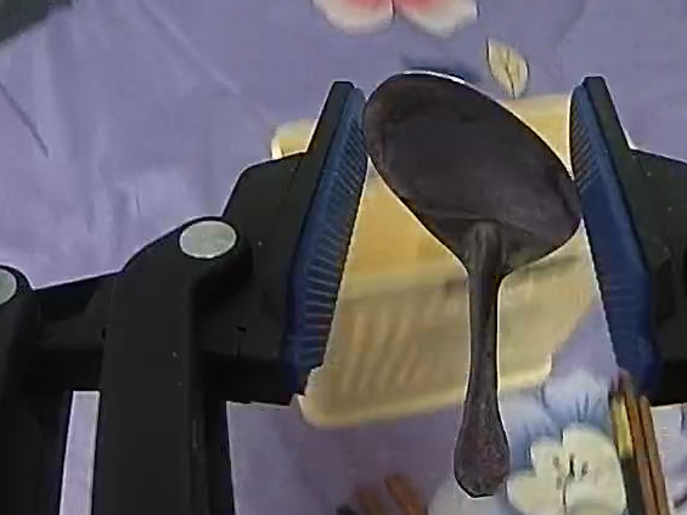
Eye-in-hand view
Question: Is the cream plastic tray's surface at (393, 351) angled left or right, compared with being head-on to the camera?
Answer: right

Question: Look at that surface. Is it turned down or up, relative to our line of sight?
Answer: down

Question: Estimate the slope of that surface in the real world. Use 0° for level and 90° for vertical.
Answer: 89 deg

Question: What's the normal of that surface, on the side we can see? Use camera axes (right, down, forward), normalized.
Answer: [0.20, 0.86, -0.47]

